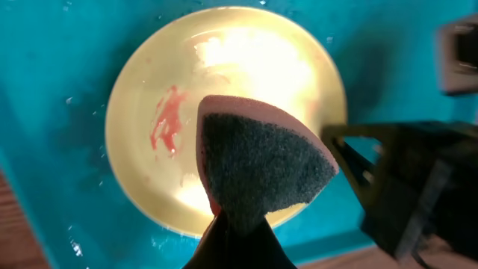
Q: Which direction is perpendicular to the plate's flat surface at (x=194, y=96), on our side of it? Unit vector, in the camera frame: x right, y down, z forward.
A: [0.19, 0.31, -0.93]
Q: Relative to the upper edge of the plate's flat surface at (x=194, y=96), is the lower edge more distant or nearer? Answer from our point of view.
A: More distant
